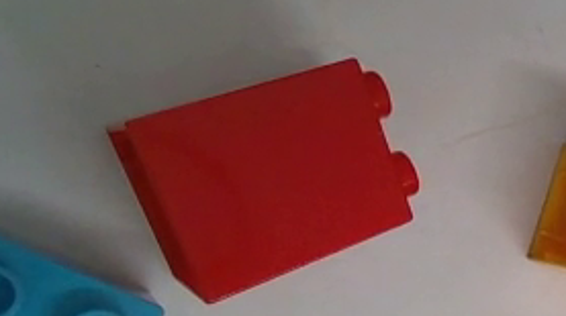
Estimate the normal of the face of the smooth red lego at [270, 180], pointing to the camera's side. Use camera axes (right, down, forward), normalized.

[0.25, 0.03, -0.97]

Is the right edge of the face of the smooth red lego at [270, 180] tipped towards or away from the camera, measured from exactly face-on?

Away from the camera

